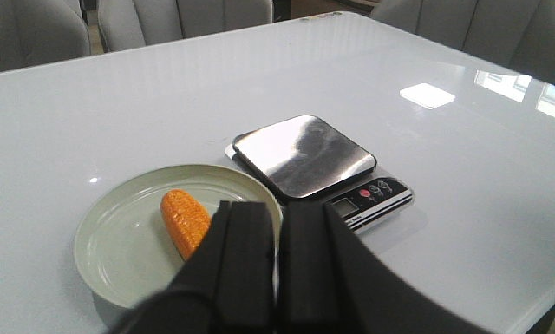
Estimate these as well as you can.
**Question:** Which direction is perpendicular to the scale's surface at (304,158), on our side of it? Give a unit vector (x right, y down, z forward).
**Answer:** [0.05, -0.80, -0.60]

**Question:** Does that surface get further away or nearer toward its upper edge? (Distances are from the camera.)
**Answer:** further away

